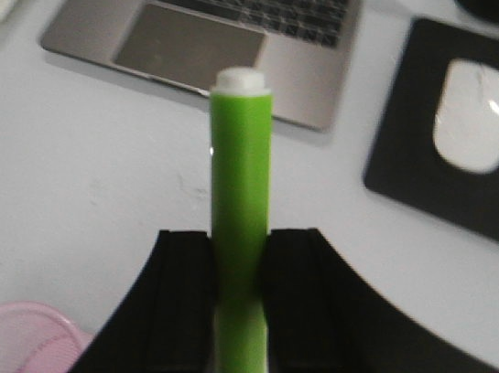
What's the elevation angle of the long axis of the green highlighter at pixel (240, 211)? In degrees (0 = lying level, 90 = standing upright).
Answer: 43°
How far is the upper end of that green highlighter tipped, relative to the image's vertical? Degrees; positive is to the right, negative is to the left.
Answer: 0
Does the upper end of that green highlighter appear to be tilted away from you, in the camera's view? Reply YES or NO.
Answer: NO
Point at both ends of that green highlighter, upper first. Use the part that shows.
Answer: (240, 67) and (240, 372)
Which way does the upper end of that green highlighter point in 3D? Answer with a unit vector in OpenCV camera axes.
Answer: [0.01, -0.93, -0.36]
